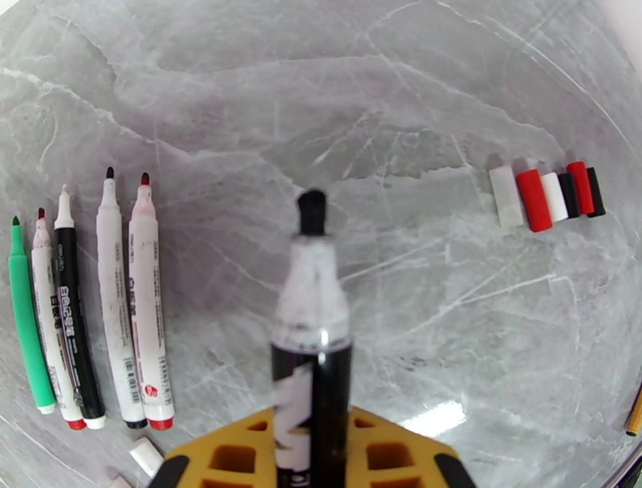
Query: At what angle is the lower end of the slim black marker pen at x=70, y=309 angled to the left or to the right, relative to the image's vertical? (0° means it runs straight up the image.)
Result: right by 8 degrees
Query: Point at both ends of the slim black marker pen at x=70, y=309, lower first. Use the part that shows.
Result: x=98, y=428 and x=65, y=185
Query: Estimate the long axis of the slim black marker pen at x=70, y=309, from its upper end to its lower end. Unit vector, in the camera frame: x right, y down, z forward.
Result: [0.13, 0.99, -0.08]
